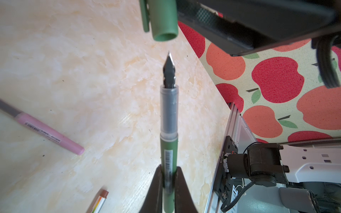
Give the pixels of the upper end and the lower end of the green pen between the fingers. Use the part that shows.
(168, 52) and (169, 212)

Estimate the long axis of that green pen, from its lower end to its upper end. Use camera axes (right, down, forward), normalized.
x=0.00, y=-0.94, z=-0.35

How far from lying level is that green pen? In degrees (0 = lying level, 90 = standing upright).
33°.

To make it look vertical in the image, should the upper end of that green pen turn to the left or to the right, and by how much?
0°.

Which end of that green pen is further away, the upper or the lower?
Lower.

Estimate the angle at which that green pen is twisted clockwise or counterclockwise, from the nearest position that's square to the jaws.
CCW by 1°.

